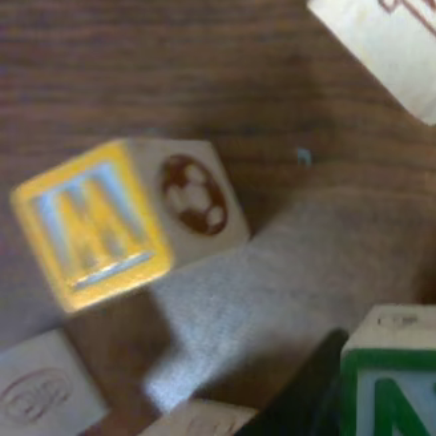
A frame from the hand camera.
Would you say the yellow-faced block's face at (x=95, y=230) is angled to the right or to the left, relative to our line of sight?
Left.

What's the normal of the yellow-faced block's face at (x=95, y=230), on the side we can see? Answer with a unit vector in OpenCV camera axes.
x=-0.55, y=0.15, z=-0.82

